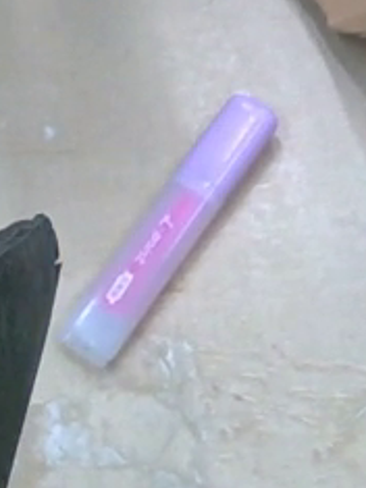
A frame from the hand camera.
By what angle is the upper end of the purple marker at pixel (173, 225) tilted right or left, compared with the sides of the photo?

right by 35 deg

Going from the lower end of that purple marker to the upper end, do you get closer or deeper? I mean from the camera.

deeper

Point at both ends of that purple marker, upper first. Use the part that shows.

(259, 101) and (79, 358)

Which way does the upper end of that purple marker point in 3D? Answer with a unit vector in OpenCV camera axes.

[0.56, -0.82, 0.14]

